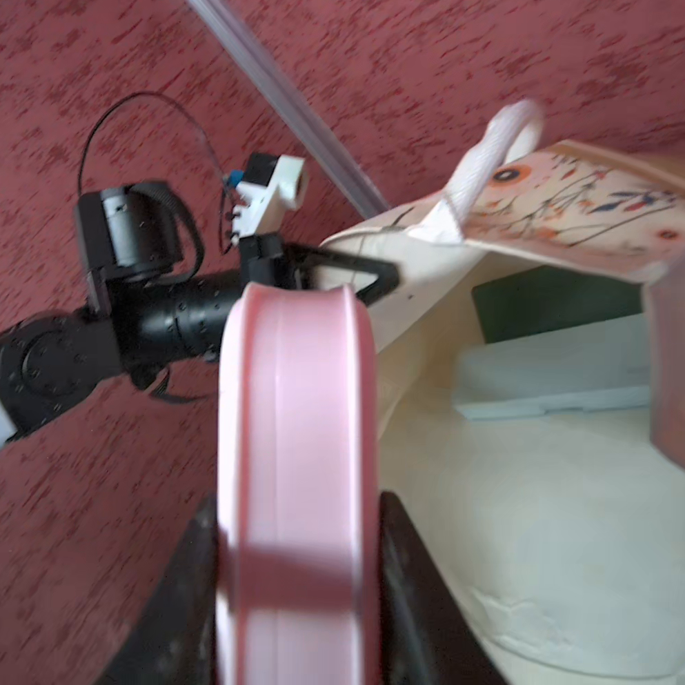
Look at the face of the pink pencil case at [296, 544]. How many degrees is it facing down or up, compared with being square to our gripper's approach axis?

Up by 35 degrees.

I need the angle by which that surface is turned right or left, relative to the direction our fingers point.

Left by 3 degrees.

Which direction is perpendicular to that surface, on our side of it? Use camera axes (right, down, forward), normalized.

(0.07, 0.00, -1.00)

